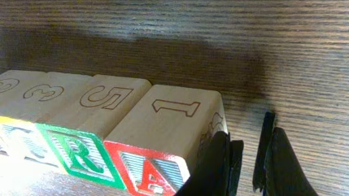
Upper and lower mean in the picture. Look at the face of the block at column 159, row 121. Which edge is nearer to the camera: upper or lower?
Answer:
lower
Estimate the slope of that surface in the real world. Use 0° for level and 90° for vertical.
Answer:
89 degrees
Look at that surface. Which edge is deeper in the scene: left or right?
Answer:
left
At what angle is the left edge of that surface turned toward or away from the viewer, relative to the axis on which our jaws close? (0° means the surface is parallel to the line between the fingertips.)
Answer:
6 degrees away
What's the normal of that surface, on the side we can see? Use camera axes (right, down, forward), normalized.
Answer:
x=-0.22, y=-0.76, z=-0.62
